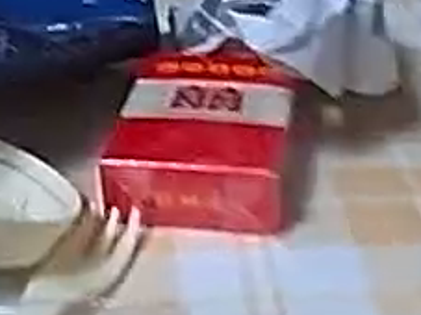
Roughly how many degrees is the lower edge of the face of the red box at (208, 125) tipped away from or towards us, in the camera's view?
Towards by 62 degrees
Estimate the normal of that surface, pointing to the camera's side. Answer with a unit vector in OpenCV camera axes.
(-0.04, -0.87, -0.49)
